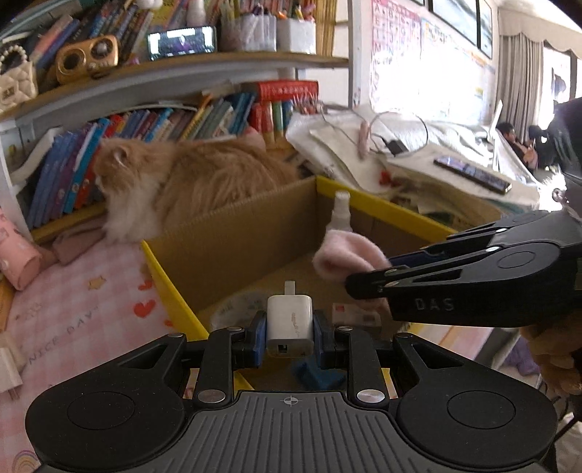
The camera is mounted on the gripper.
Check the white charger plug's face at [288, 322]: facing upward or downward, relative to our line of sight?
up
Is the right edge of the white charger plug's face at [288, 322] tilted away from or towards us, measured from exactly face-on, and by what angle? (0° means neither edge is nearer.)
towards by 3°
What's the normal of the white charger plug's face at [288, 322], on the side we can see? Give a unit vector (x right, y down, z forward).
[-0.05, -0.72, -0.69]
